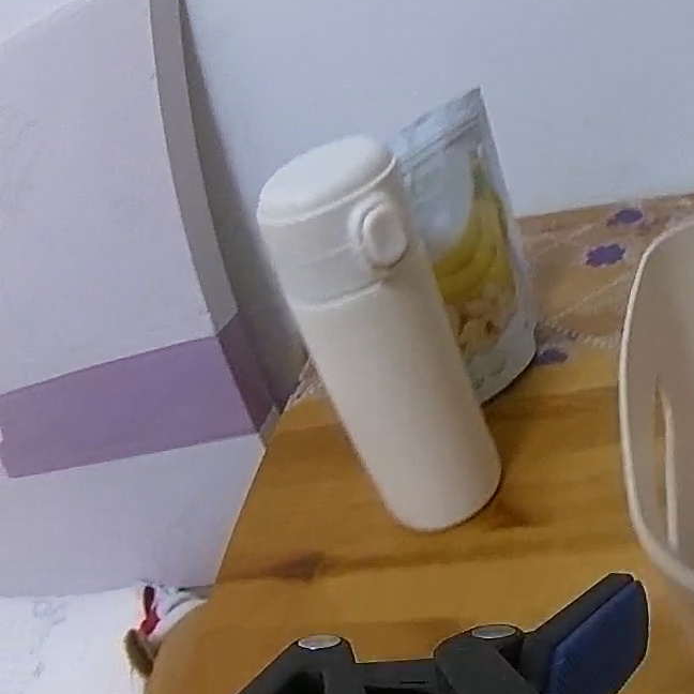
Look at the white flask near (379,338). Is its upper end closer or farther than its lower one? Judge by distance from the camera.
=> closer
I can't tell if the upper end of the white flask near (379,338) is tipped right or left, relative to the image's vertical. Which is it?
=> left
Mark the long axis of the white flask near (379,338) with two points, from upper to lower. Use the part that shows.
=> (313,149) and (462,520)
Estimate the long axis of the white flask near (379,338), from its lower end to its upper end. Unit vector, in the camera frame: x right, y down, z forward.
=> [-0.37, -0.78, -0.51]
